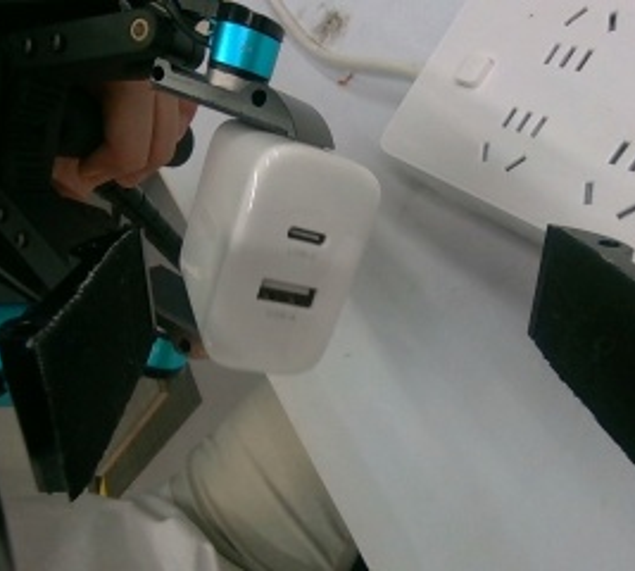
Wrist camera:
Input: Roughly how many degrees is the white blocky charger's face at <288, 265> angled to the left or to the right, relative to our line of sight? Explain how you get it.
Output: Normal (right, down, forward): x=0.17, y=0.34, z=-0.92
Result: 7 deg to the right
